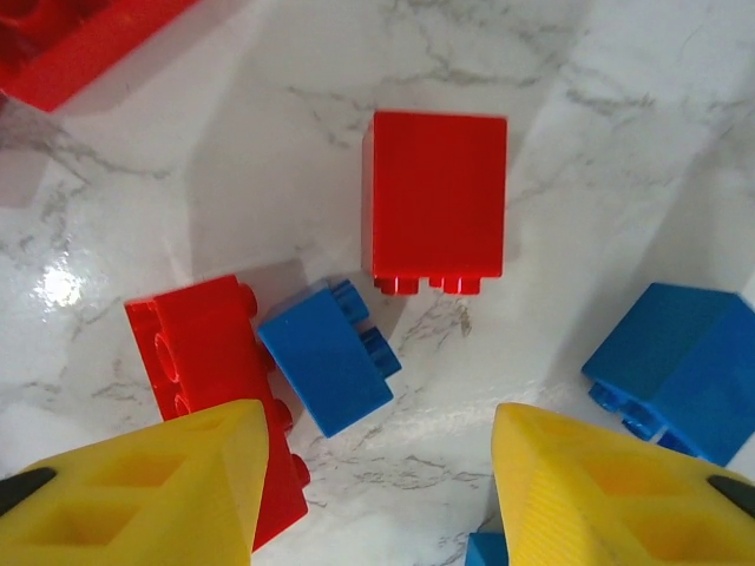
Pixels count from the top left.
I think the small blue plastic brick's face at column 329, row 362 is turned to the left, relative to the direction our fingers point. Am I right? no
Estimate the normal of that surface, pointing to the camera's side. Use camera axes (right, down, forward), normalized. x=0.16, y=0.05, z=-0.99
